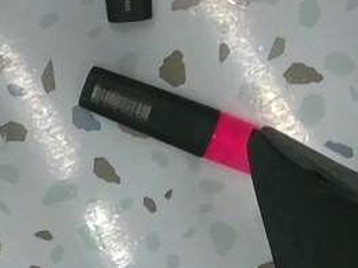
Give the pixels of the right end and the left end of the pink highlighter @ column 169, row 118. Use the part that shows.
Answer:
column 256, row 154 and column 85, row 84
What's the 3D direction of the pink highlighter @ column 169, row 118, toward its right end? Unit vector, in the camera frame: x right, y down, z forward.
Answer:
x=0.92, y=0.38, z=0.08
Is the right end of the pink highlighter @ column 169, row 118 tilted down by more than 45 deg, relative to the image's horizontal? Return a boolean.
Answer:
False
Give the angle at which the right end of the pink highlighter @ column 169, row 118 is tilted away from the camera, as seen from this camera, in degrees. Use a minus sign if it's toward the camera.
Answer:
3
